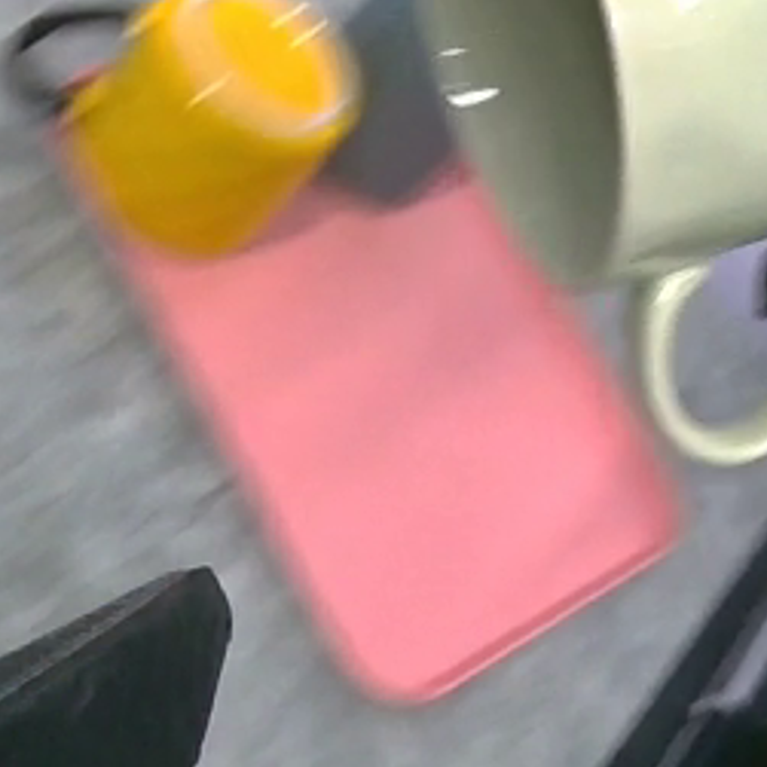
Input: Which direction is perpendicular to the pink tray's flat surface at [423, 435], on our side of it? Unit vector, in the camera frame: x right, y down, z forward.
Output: (0.49, -0.44, -0.75)
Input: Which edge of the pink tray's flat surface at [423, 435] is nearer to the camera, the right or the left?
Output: The left edge.
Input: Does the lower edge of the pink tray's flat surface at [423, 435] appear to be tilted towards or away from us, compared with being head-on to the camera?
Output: Towards us.
